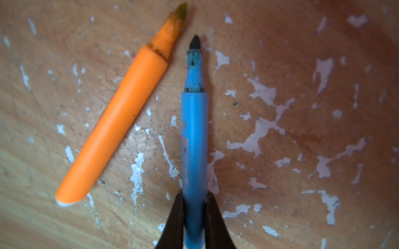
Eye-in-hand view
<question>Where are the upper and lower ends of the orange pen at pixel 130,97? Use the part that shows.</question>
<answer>187,4 and 63,206</answer>
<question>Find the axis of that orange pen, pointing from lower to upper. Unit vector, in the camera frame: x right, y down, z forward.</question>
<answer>(0.59, -0.80, -0.12)</answer>
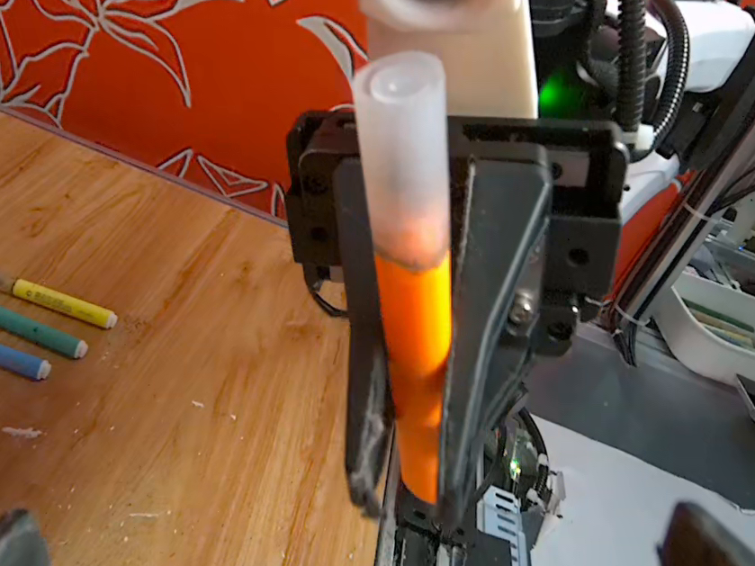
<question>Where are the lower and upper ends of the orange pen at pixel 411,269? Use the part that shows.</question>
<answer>423,504 and 400,52</answer>
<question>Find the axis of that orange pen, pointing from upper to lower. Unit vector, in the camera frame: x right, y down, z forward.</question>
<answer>(0.07, 0.74, 0.67)</answer>
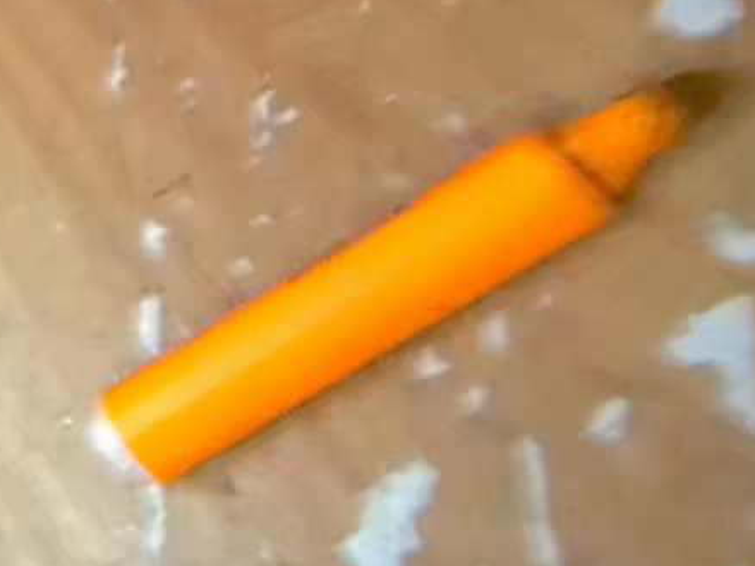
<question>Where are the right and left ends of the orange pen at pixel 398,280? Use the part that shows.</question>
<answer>710,88 and 124,450</answer>
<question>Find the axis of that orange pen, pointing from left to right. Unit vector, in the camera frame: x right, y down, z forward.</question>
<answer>(0.79, -0.60, -0.10)</answer>
